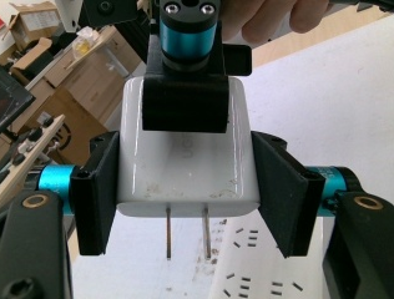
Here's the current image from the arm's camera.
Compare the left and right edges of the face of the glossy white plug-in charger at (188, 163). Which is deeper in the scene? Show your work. Normal (right, down, forward): [0.18, -0.44, -0.88]
Result: The right edge.
